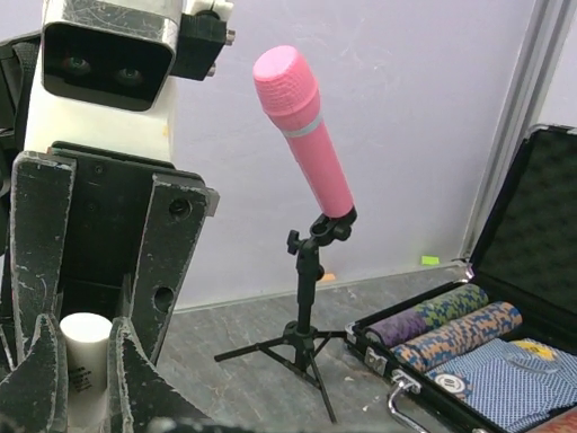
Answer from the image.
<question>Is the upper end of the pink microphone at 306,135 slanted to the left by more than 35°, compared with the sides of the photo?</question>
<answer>no</answer>
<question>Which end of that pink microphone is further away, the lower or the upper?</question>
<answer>lower</answer>
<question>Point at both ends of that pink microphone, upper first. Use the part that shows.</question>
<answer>267,51 and 343,216</answer>
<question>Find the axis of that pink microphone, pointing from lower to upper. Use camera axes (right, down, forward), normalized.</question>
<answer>x=-0.30, y=-0.52, z=-0.80</answer>
